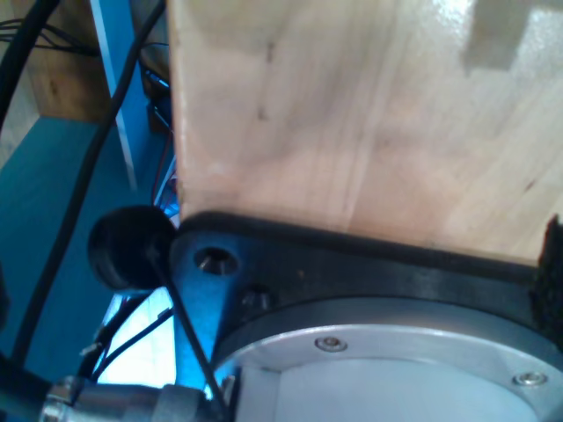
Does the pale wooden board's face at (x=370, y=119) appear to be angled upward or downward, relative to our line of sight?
downward
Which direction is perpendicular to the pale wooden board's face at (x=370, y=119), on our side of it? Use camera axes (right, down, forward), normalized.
(-0.13, 0.69, -0.71)
